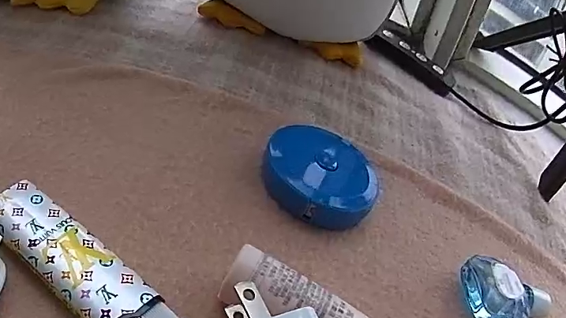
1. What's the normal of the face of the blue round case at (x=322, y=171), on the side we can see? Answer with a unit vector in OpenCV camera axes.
[0.27, -0.72, -0.64]
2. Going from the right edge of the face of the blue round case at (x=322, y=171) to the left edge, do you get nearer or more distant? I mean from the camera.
nearer
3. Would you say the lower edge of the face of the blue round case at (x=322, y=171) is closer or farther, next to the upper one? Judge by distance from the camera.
closer
